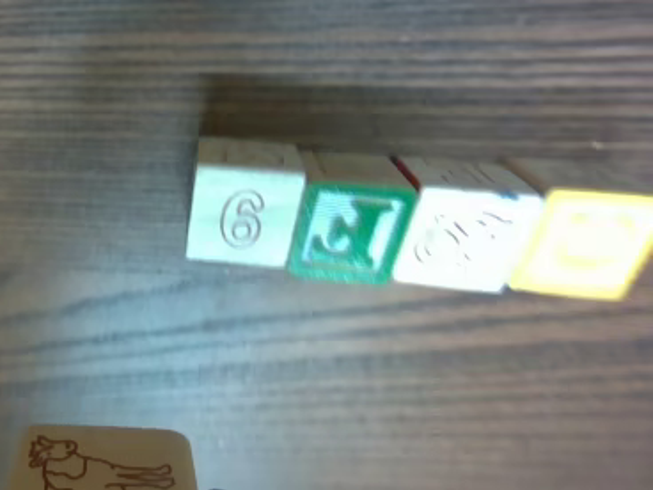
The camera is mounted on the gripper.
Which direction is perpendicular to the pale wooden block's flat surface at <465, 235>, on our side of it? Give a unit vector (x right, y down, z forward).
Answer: x=0.17, y=0.41, z=-0.90
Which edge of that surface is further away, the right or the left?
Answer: the right edge
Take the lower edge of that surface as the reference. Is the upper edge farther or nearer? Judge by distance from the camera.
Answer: nearer
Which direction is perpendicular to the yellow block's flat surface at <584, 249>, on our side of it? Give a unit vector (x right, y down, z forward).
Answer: x=0.17, y=0.42, z=-0.89
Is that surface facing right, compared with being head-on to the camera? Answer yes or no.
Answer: yes
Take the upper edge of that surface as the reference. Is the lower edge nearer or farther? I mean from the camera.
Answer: farther
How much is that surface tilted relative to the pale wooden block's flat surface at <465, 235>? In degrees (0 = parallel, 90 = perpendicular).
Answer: 1°
